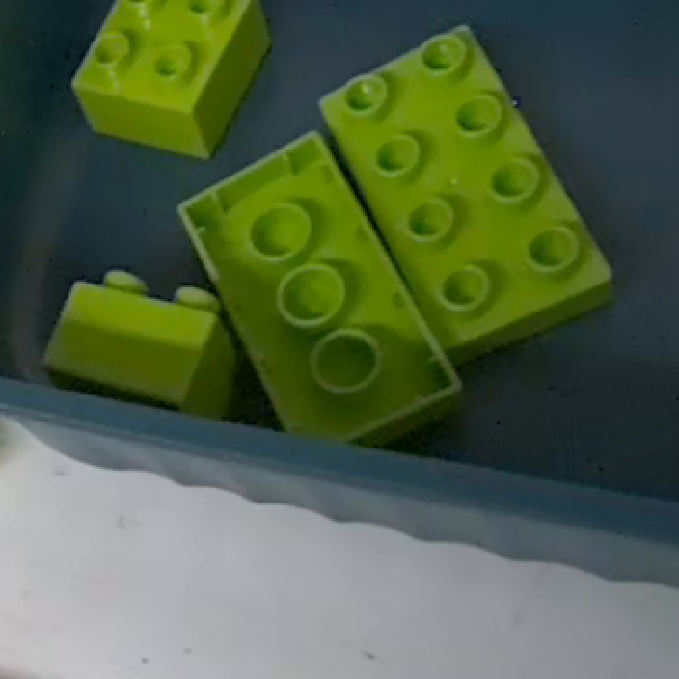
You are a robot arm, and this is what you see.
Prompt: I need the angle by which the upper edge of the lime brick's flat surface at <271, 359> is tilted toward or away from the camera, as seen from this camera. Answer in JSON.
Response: {"direction": "away", "degrees": 26}

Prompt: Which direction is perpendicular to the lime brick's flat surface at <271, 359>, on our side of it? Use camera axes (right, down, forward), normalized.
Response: [-0.07, -0.45, -0.89]

